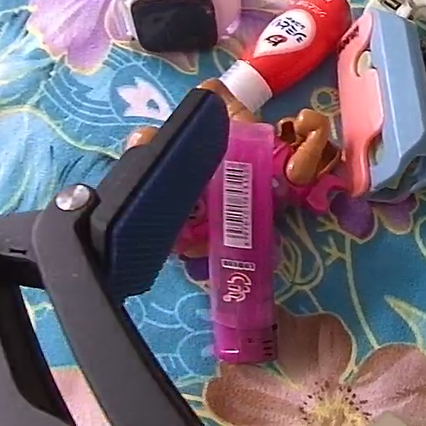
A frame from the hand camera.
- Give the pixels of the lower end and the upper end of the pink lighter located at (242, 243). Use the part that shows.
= (249, 364) and (243, 120)
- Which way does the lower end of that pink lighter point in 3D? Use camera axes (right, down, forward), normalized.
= (-0.04, 0.98, 0.19)
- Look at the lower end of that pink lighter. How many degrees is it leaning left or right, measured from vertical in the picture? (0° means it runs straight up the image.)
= 1° right
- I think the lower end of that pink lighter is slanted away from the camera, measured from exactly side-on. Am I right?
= yes
